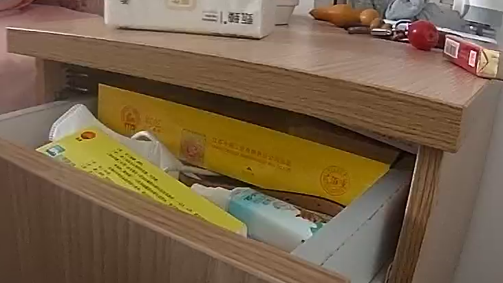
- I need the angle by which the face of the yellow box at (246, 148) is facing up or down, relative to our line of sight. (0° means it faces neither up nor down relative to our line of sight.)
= 9 deg down
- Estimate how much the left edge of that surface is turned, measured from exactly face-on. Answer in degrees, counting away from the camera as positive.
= 26
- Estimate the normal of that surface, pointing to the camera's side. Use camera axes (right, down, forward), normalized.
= (-0.43, 0.14, -0.89)
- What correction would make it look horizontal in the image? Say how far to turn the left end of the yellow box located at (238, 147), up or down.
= turn it 18 deg down
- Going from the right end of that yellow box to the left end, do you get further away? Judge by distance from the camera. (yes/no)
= yes
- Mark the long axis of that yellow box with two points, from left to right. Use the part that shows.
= (94, 102) and (380, 195)
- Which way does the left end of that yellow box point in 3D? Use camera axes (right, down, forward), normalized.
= (-0.88, -0.28, 0.38)
